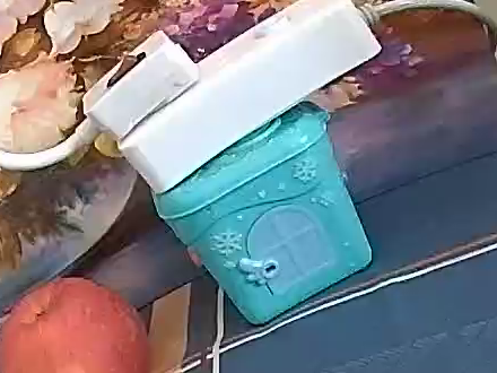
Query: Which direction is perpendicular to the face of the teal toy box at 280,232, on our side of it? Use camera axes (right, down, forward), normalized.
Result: (0.24, 0.34, -0.91)
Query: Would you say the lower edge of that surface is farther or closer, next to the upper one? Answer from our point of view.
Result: Farther
